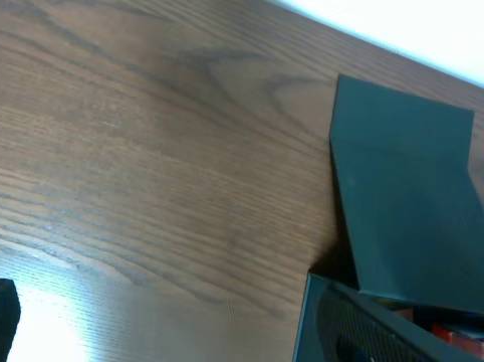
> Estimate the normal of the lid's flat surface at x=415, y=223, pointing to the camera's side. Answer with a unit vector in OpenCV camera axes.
[0.40, -0.51, -0.77]
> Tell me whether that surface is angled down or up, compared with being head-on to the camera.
up
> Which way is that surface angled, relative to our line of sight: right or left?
right
